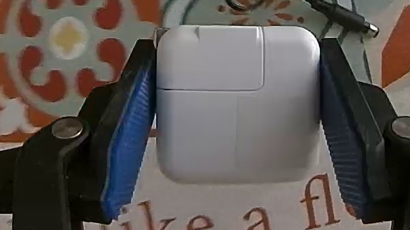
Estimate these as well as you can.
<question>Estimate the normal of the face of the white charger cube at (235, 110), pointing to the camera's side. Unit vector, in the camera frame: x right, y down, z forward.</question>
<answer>x=0.02, y=0.14, z=-0.99</answer>
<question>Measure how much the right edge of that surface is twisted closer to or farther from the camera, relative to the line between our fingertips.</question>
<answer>farther by 5 degrees</answer>
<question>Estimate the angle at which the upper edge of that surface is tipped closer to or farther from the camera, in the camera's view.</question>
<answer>closer by 8 degrees</answer>
